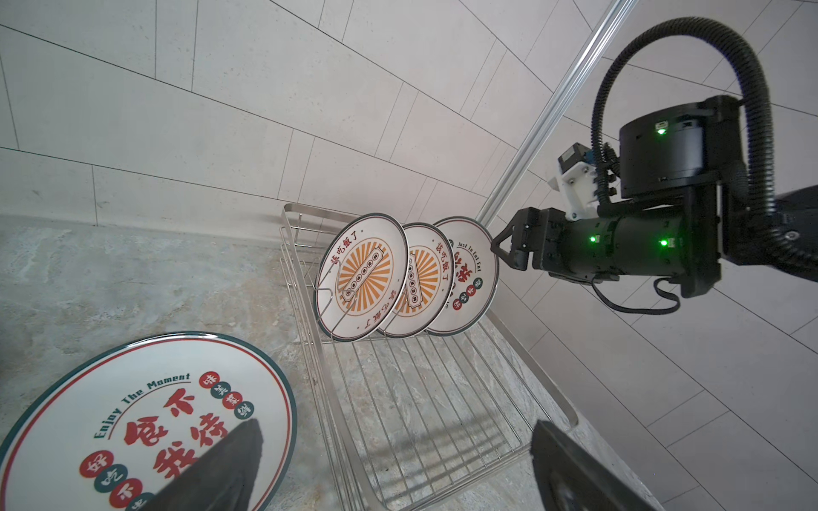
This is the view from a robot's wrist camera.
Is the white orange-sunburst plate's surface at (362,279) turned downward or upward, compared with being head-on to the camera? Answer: Up
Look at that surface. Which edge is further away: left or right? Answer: Left
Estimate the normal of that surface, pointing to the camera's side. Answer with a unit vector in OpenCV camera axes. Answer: [-0.55, -0.40, -0.73]
